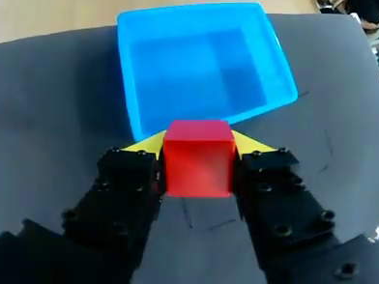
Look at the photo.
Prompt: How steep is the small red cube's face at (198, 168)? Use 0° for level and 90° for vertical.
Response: 25°.

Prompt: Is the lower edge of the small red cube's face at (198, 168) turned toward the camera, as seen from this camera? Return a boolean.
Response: False

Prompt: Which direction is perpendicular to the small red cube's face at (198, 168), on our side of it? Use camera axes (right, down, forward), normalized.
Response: (-0.02, 0.35, -0.94)

